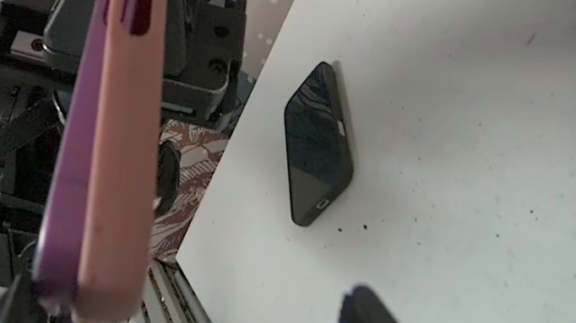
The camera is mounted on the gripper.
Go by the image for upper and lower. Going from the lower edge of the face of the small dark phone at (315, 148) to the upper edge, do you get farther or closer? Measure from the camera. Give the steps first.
Normal (right, down, forward): x=-0.81, y=-0.39, z=-0.44
Result: farther
